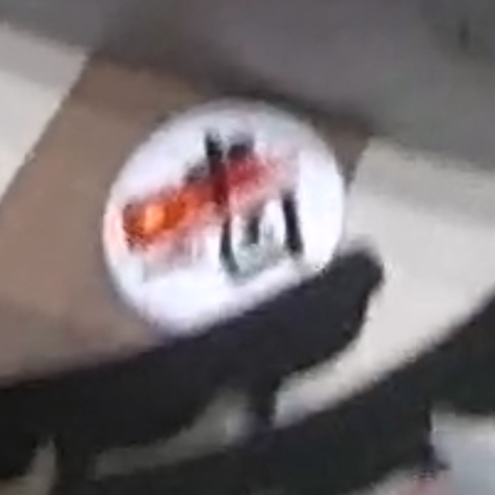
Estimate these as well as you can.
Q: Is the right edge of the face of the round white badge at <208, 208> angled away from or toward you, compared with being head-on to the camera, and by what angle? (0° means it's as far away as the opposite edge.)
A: 24° toward
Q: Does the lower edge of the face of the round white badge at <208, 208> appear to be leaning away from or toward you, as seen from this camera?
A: toward
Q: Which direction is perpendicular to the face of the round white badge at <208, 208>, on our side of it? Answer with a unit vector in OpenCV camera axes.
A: [-0.35, -0.41, -0.84]
